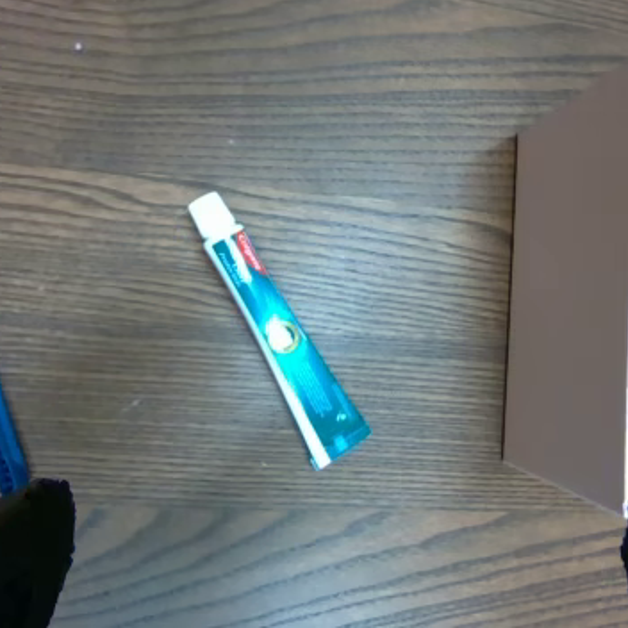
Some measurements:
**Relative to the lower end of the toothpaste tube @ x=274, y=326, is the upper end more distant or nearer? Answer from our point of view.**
Nearer

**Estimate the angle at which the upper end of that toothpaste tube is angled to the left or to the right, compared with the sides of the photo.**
Left by 29 degrees

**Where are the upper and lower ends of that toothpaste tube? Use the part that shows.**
x=203, y=196 and x=345, y=454

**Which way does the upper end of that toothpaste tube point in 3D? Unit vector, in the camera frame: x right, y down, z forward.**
x=-0.47, y=-0.87, z=-0.16

